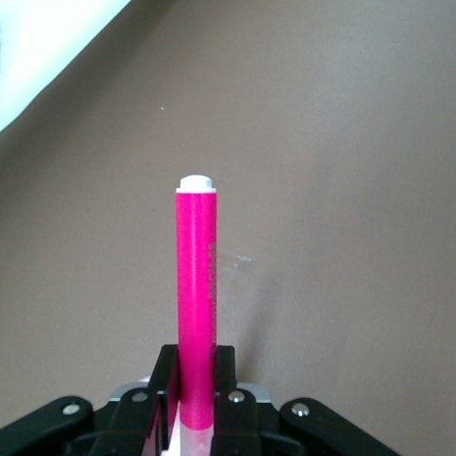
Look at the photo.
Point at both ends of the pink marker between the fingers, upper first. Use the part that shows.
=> [193, 175] and [198, 455]
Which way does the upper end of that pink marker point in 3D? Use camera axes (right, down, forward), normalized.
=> (0.00, -0.98, -0.19)
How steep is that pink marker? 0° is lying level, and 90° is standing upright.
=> 39°
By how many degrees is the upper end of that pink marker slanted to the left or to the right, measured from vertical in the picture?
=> 1° left
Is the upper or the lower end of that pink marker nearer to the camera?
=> upper
